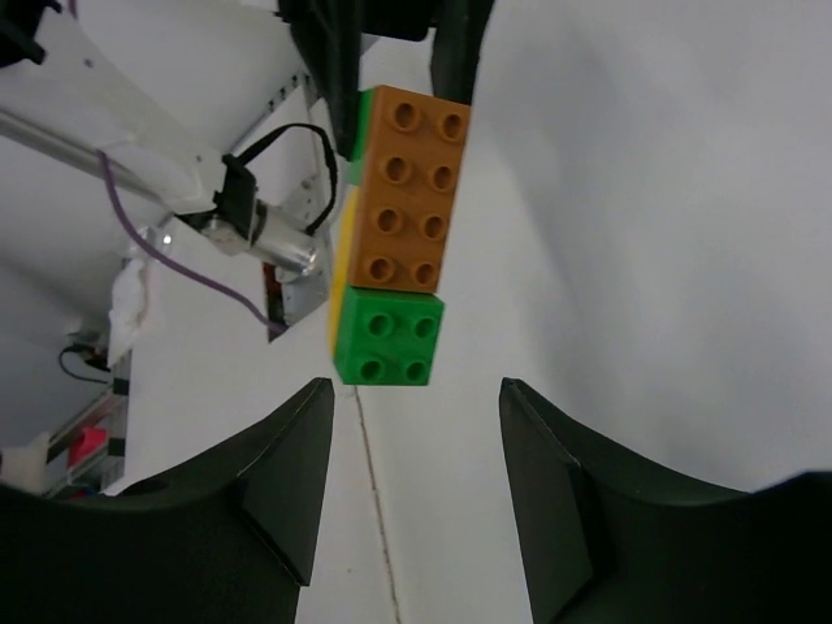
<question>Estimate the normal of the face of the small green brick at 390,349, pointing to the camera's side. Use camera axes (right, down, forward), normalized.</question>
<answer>[0.25, 0.31, -0.92]</answer>
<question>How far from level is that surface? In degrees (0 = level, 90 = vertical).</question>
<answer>65 degrees</answer>
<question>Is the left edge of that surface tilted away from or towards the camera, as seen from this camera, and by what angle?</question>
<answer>towards the camera by 12 degrees</answer>
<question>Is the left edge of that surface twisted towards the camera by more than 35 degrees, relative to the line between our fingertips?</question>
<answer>no</answer>
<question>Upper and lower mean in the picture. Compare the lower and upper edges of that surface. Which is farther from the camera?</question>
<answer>the lower edge</answer>
